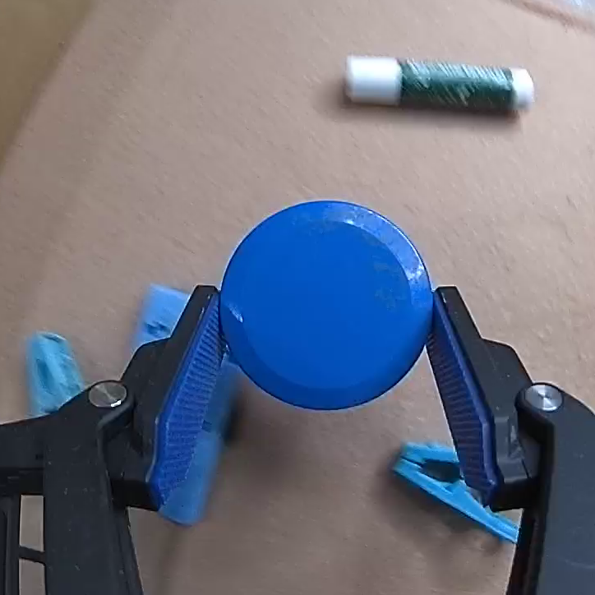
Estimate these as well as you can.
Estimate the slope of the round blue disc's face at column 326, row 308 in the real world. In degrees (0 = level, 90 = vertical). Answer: 7°
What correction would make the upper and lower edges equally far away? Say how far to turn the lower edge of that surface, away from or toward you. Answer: turn it 1° away from me
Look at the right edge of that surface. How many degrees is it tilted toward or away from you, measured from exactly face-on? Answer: 2° toward
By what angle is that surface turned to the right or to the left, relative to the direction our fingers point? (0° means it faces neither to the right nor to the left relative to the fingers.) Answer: 3° left
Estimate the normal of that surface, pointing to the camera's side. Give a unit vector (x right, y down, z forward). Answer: x=-0.10, y=-0.04, z=-0.99
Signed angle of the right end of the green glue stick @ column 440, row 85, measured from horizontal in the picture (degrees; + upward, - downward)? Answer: -4
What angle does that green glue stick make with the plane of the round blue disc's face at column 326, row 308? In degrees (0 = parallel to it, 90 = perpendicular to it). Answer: 0°
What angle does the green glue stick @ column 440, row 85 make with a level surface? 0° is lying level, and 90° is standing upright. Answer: 0°
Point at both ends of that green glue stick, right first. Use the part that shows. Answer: column 534, row 93 and column 345, row 79
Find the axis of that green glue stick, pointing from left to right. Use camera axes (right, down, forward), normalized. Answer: x=0.99, y=0.08, z=-0.10
